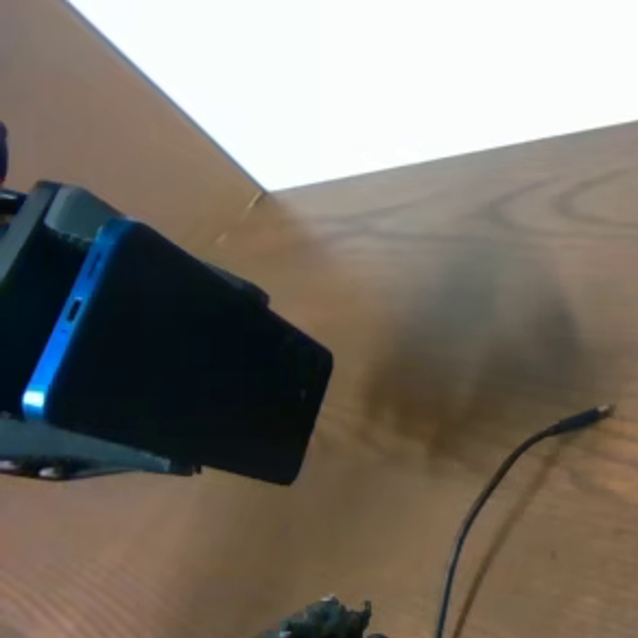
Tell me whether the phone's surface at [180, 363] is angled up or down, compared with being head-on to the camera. down
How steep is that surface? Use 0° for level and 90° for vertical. 64 deg
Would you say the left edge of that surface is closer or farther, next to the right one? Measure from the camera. closer
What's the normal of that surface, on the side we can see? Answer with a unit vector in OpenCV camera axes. x=0.83, y=0.12, z=-0.54
